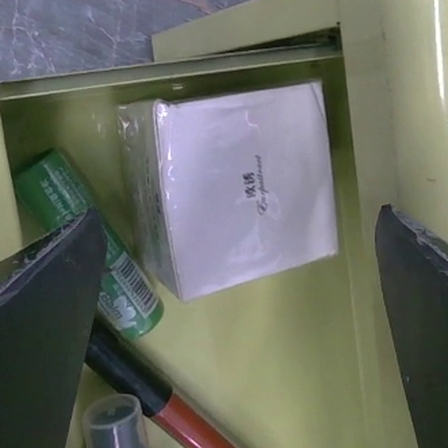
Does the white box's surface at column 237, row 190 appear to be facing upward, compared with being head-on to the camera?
no
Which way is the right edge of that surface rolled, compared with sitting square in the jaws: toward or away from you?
away from me
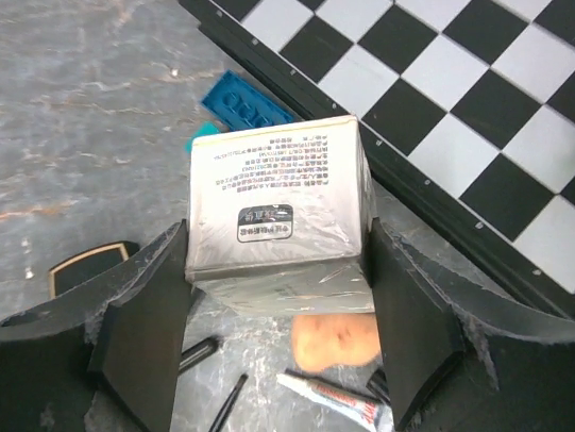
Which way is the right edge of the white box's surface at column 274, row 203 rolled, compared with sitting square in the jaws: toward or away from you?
toward me
